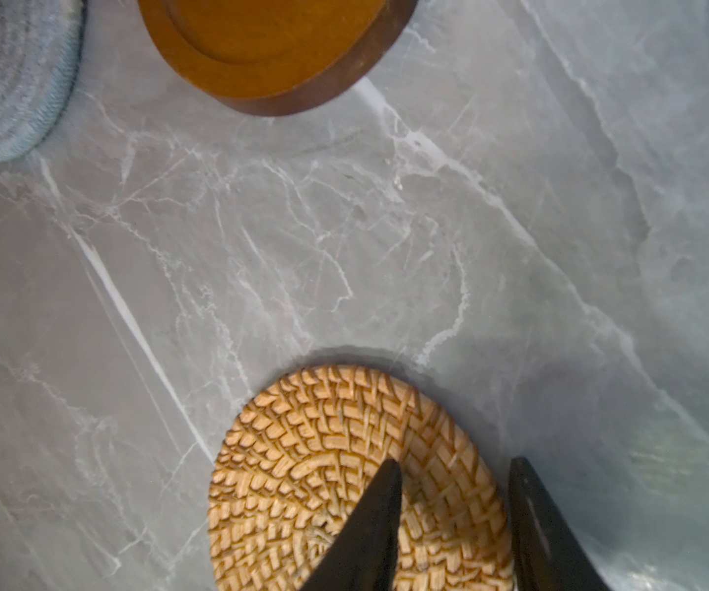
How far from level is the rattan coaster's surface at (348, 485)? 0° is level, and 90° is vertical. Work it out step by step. Normal (right, down, forward): [-0.50, 0.01, -0.87]
Up: [-0.50, 0.01, -0.86]
Result: 1°.
